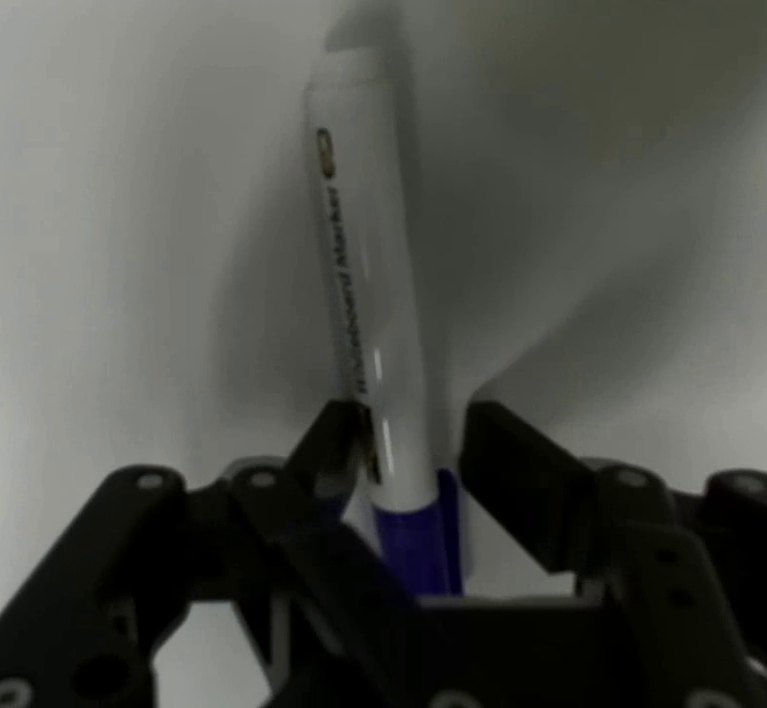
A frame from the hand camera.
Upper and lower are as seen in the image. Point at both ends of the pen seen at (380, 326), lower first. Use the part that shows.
(421, 596) and (338, 51)
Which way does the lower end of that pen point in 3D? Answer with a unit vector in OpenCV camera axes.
x=0.14, y=0.94, z=0.32
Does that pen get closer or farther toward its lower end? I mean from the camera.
farther
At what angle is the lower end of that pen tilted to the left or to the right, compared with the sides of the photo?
9 degrees right
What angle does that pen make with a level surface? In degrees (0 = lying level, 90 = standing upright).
5 degrees
